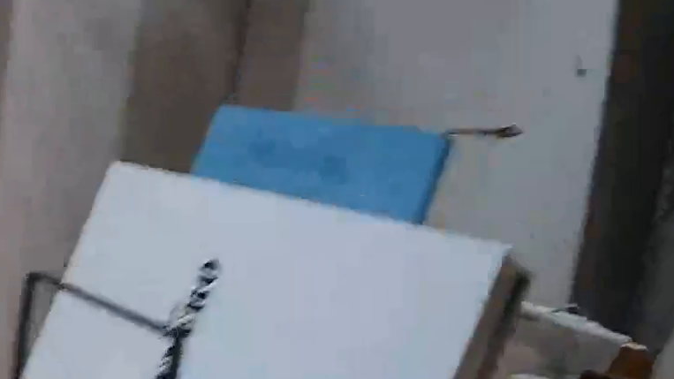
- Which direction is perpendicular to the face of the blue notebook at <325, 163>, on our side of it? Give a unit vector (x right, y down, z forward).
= x=-0.47, y=-0.41, z=-0.78
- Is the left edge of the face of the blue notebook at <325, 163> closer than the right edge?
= No
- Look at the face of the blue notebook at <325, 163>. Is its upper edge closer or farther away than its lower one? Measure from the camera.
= Farther away
